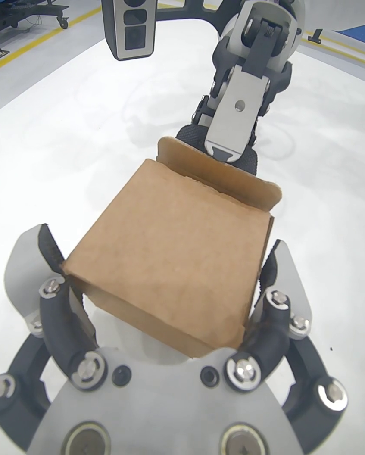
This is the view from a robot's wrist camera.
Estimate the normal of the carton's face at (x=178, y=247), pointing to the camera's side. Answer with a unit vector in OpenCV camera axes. (0.21, -0.47, -0.86)
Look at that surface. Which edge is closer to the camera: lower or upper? Lower
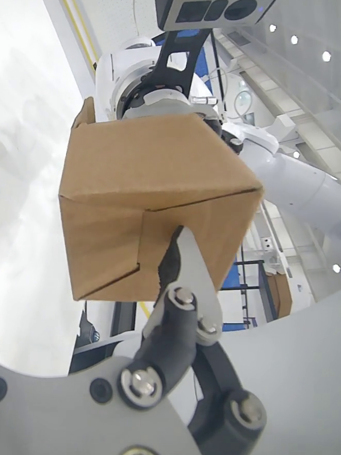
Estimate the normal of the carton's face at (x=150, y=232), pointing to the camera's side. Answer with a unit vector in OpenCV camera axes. (0.22, 0.67, -0.70)
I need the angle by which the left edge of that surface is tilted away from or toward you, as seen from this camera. Toward by 14°
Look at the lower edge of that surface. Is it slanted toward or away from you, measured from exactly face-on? Away
